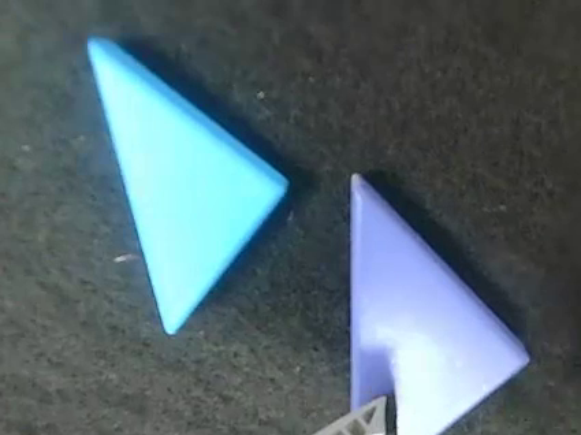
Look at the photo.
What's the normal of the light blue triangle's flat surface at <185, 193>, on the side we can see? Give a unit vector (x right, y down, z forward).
x=-0.11, y=0.26, z=-0.96
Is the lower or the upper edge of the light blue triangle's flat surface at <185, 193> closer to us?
upper
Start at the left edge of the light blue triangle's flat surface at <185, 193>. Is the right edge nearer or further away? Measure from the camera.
nearer
